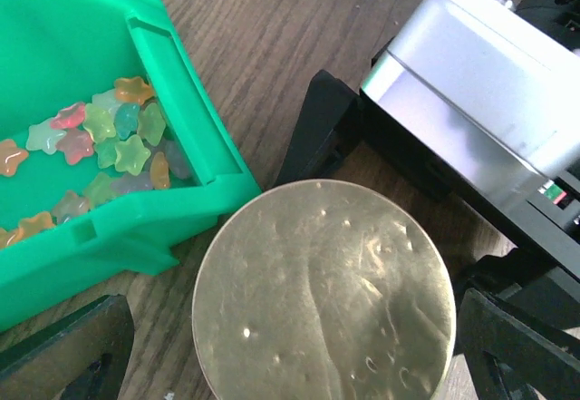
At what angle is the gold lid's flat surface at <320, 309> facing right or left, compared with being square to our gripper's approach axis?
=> 1° right
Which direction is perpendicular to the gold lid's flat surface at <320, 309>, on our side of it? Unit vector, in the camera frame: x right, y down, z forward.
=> [-0.01, -0.29, -0.96]
